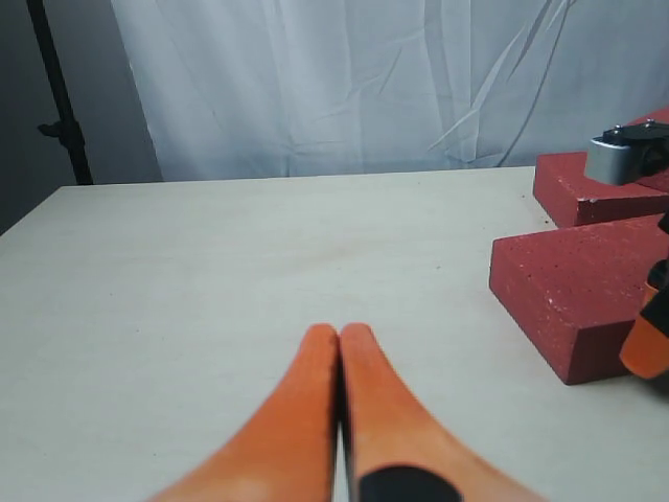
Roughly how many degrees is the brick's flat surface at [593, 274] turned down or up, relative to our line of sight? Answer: up by 60°
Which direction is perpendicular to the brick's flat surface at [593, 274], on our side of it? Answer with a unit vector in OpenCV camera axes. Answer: [-0.09, -0.88, -0.47]
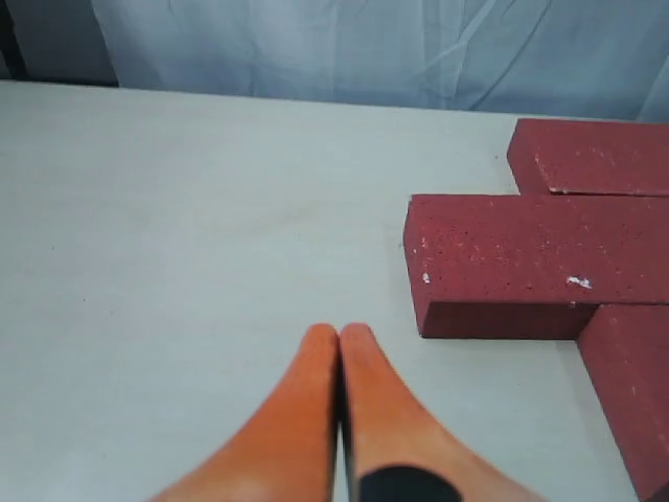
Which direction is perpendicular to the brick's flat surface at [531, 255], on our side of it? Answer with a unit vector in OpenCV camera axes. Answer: [0.05, -0.67, -0.74]
